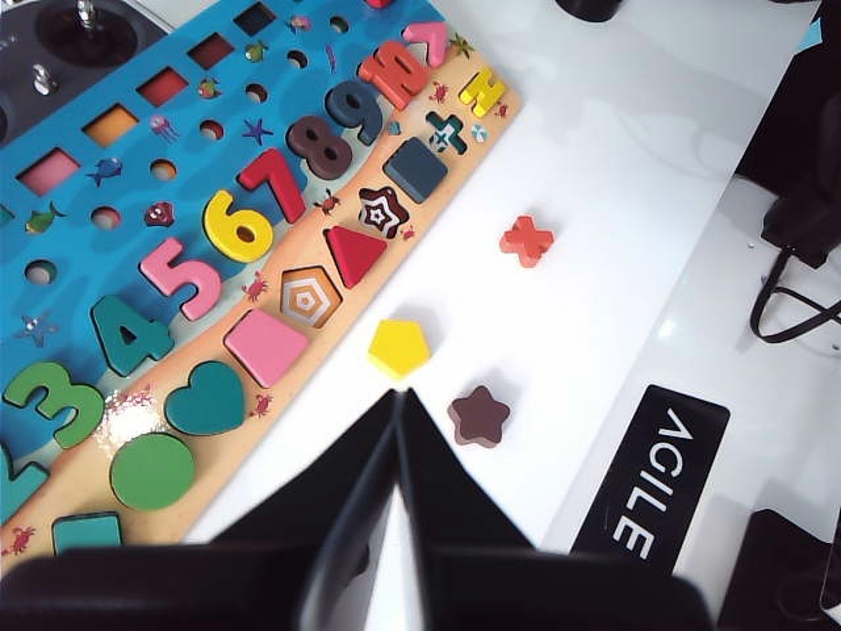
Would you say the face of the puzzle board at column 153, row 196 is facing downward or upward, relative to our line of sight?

Up.

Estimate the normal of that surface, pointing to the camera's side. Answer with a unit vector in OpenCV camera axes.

(0.43, -0.28, -0.86)

